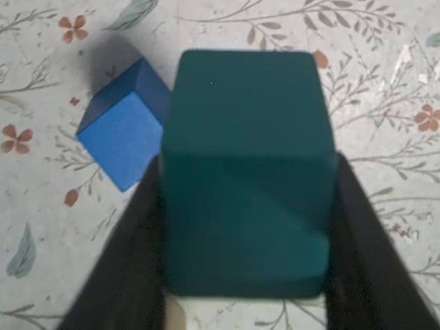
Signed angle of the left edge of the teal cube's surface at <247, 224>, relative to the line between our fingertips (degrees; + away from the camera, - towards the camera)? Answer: 0
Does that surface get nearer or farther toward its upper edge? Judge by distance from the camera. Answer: Nearer
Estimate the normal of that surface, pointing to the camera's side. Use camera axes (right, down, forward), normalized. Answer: x=-0.03, y=0.63, z=-0.78
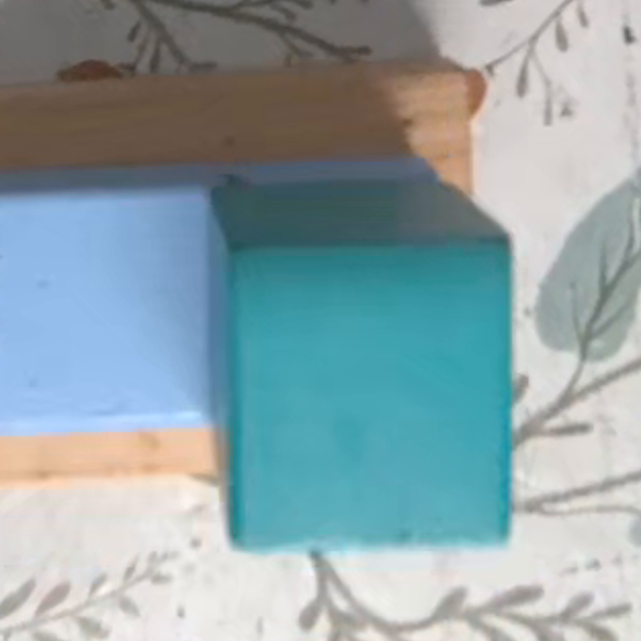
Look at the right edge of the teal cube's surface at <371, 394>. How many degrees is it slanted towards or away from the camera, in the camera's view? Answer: 9 deg away
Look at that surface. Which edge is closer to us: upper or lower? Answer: Upper
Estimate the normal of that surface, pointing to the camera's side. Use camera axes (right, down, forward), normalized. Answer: x=0.12, y=0.27, z=-0.96
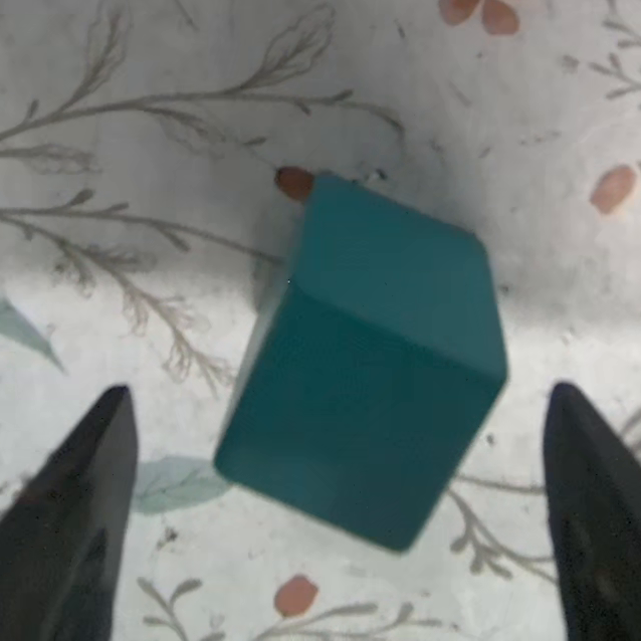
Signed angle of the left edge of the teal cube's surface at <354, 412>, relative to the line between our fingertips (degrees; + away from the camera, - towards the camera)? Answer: 5
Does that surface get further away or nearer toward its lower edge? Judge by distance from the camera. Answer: Further away
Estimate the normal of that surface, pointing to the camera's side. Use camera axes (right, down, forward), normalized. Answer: x=-0.10, y=0.59, z=-0.80
